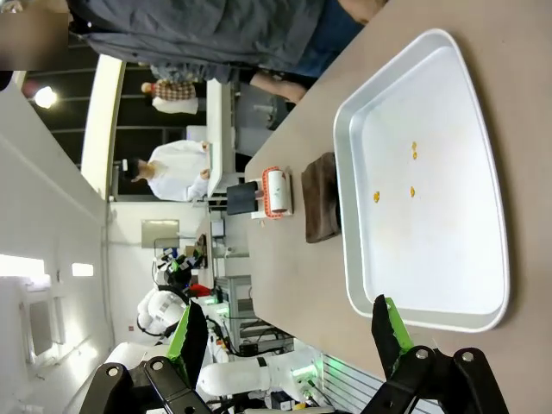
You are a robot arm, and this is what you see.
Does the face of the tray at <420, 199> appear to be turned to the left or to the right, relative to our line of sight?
left
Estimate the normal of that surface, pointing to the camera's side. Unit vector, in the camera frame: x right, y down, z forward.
(-0.94, 0.00, -0.34)
